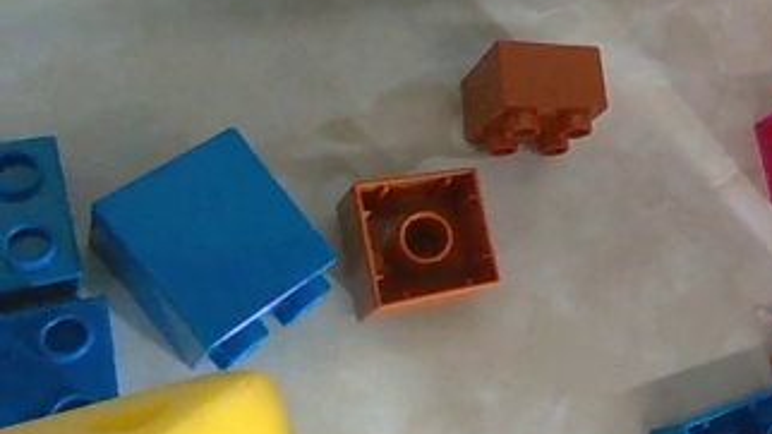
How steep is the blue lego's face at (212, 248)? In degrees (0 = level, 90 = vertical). 0°
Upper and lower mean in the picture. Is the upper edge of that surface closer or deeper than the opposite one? deeper
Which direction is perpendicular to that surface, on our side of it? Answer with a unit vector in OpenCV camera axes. (0.25, -0.26, -0.93)
